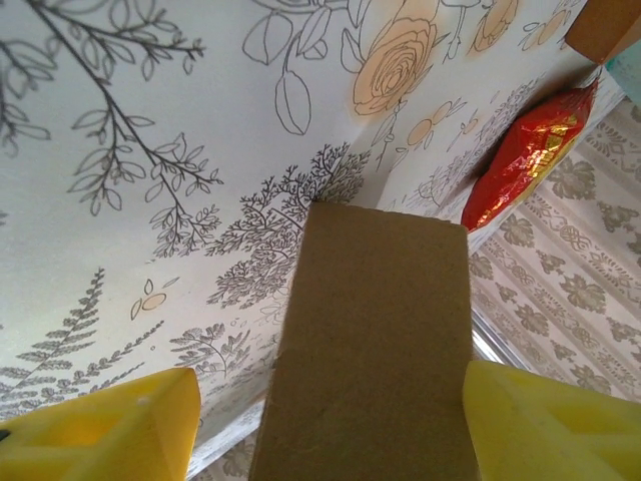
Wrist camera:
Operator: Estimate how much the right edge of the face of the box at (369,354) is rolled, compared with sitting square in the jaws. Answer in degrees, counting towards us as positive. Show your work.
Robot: Normal (right, down, forward): [0.05, -0.48, -0.88]
Line between the fingertips: [1.00, -0.02, -0.02]
Result: -4
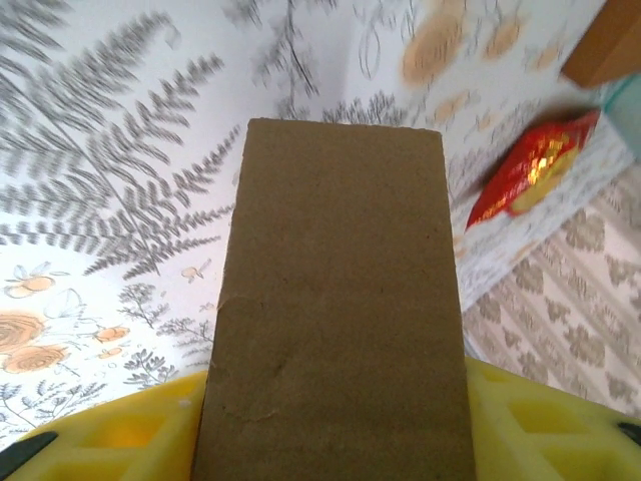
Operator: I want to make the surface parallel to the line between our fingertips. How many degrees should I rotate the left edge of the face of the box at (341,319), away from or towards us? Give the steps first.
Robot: Normal (right, down, forward): [0.03, -0.35, -0.94]
Line between the fingertips: [1.00, -0.02, -0.02]
Result: Turn it away from us by 3°
